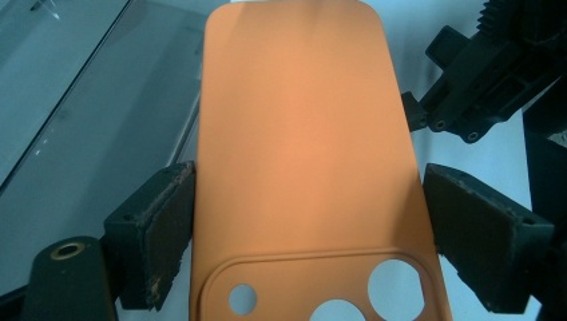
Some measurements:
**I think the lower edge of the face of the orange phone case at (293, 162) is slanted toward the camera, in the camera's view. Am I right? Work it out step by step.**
Normal (right, down, forward): [0.02, -0.38, -0.92]
Result: Yes

